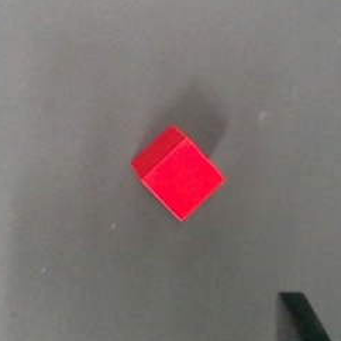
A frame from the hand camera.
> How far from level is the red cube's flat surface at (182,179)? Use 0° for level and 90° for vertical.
2 deg
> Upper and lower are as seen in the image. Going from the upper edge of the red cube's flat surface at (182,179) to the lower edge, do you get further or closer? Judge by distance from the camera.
further
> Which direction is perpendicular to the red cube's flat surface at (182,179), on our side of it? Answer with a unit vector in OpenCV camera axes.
x=0.22, y=0.29, z=-0.93
